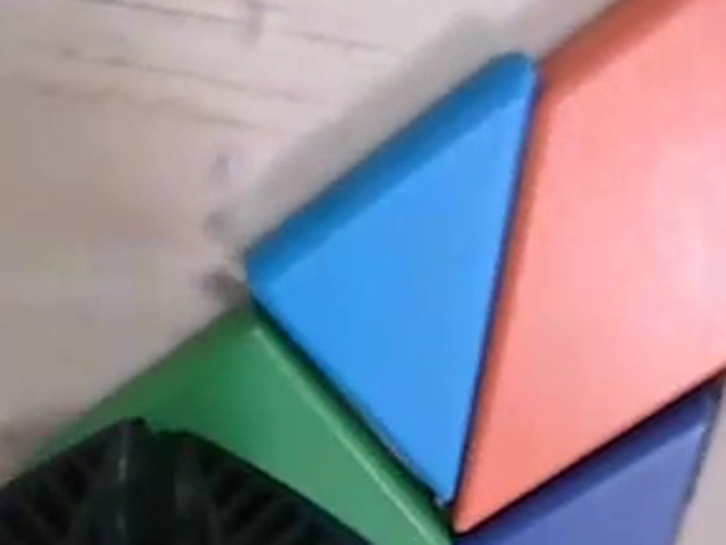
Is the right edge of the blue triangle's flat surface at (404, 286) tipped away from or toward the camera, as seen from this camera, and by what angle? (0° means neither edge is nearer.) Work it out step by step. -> Normal (right, down, forward): x=0.09, y=0.38, z=-0.92
Result: away from the camera by 8°
